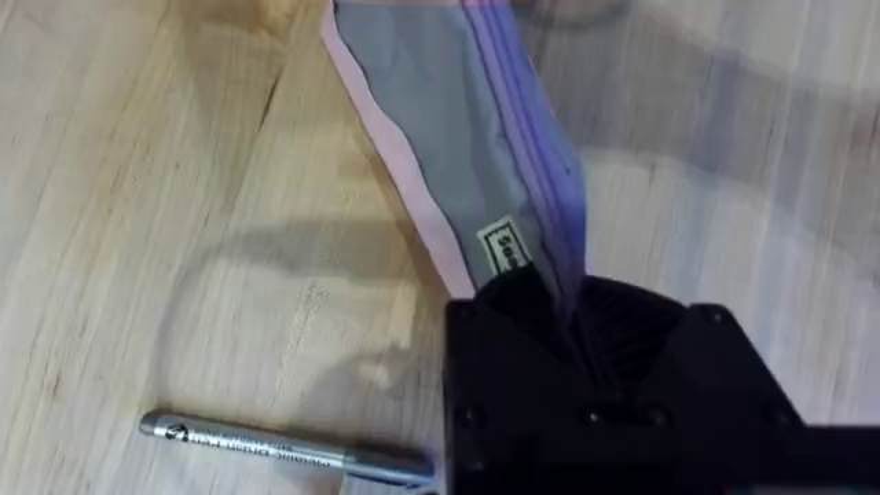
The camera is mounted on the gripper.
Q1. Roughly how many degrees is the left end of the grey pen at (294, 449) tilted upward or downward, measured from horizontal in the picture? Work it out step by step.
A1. Ends: left (141, 419); right (433, 476)
Result: upward by 11°

